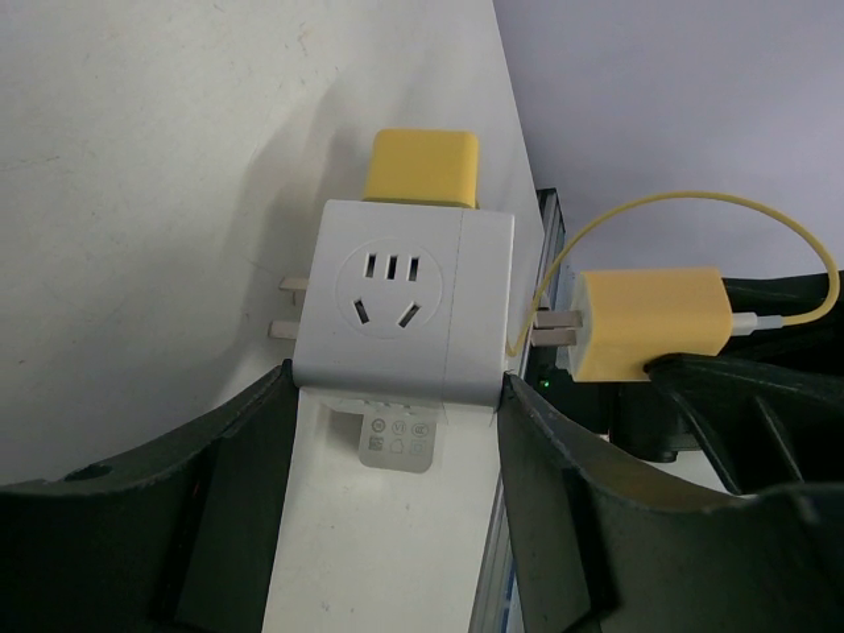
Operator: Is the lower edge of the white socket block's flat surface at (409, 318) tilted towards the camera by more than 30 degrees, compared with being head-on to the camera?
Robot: No
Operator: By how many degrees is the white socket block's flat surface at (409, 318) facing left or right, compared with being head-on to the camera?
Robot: 3 degrees left
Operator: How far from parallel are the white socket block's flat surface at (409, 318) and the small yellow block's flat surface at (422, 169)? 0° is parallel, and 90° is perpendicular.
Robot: 2 degrees
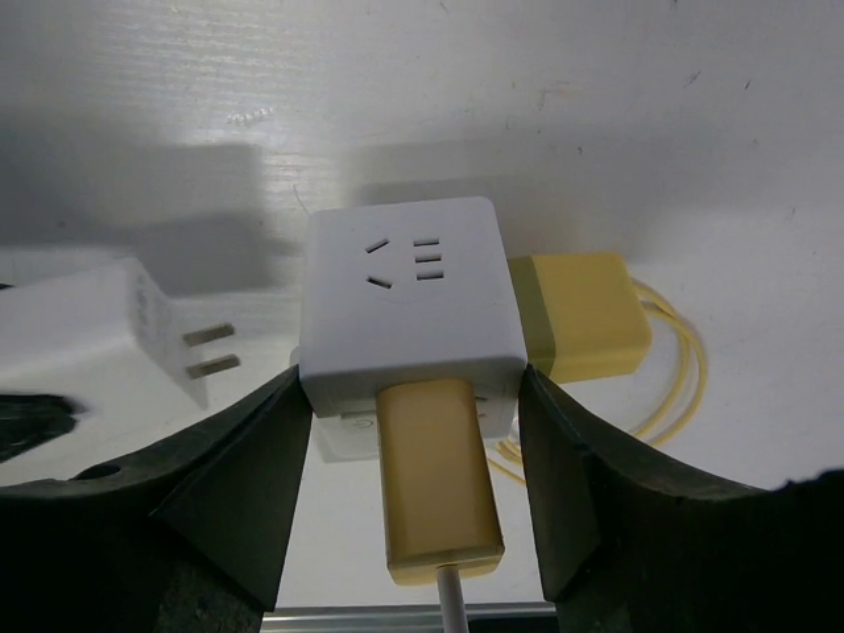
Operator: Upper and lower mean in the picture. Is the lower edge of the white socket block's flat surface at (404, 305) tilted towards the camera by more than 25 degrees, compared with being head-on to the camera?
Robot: Yes
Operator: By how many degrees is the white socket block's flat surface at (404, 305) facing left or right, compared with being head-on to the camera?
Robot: 5 degrees left
